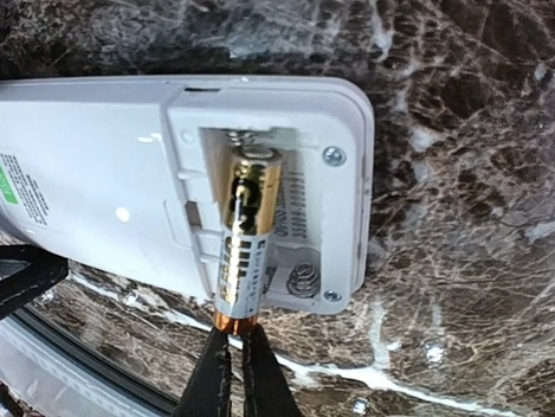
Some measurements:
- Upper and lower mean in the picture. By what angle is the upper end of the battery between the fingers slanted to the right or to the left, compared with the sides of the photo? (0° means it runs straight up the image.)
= 7° right
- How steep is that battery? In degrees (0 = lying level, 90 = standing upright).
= 17°
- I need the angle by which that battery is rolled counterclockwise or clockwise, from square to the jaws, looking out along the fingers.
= 6° CW
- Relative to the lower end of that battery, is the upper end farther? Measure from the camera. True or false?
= false
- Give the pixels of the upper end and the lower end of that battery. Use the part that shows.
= (256, 145) and (233, 334)
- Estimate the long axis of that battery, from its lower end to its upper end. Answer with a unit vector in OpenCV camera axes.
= [0.13, -0.90, -0.41]
